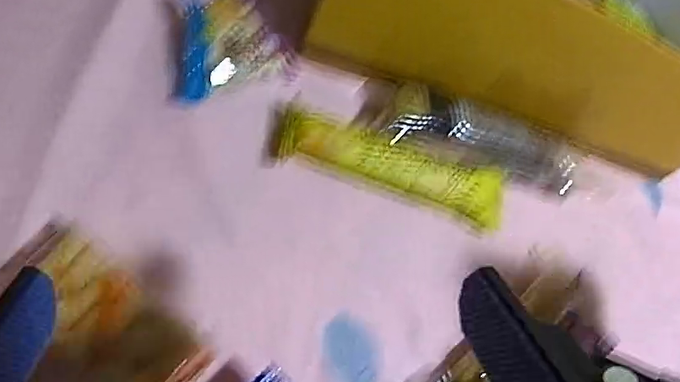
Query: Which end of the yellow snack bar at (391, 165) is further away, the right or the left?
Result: The right end.
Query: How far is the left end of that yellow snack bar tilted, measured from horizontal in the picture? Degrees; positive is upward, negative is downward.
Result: 21
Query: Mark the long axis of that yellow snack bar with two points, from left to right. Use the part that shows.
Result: (278, 122) and (504, 208)
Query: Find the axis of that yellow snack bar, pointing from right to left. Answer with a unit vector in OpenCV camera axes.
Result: [-0.92, -0.33, -0.23]
